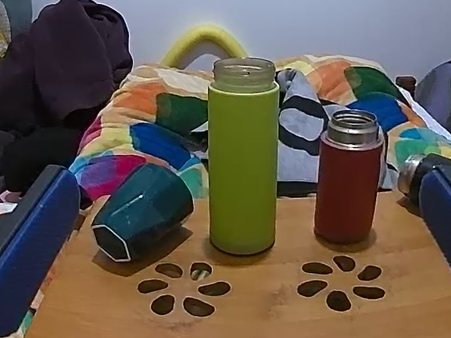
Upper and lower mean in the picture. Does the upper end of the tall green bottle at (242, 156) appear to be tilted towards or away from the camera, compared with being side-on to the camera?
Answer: towards
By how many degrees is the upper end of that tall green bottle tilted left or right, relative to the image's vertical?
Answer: 0°
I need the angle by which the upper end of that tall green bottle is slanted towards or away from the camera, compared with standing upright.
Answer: 3° away
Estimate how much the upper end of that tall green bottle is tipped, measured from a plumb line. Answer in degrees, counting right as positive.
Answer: 0
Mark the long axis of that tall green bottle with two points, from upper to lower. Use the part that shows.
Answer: (243, 58) and (242, 254)
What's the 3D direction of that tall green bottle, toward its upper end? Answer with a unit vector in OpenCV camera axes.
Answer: [0.00, -0.92, -0.38]
